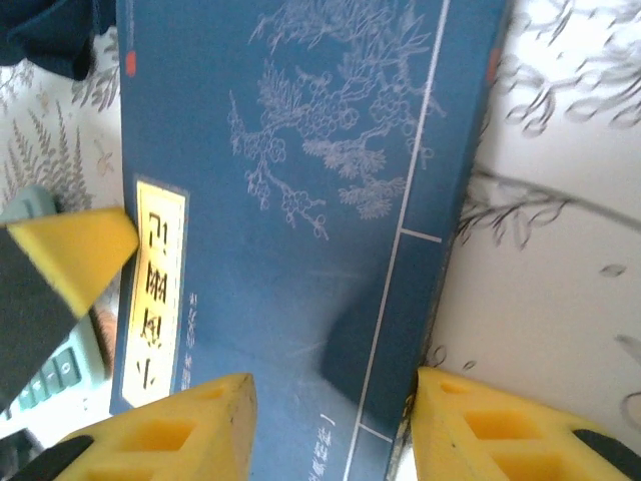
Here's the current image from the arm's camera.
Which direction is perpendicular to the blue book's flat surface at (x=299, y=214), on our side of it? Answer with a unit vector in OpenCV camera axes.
x=-0.59, y=0.12, z=-0.80
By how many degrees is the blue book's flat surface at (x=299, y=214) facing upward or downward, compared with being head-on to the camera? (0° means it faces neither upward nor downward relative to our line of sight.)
5° down
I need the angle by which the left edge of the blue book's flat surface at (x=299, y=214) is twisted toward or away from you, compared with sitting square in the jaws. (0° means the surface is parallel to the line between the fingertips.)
36° away
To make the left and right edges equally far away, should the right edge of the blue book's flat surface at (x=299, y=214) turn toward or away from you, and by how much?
Turn it 39° away from me
